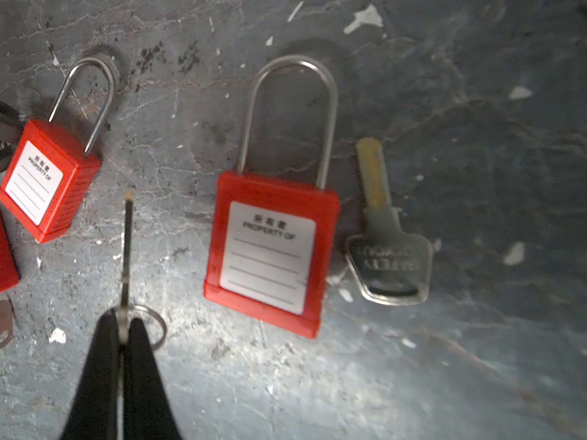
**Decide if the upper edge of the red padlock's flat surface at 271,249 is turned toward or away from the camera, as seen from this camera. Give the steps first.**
Normal (right, down, forward): [-0.07, 0.21, -0.98]
Result: toward

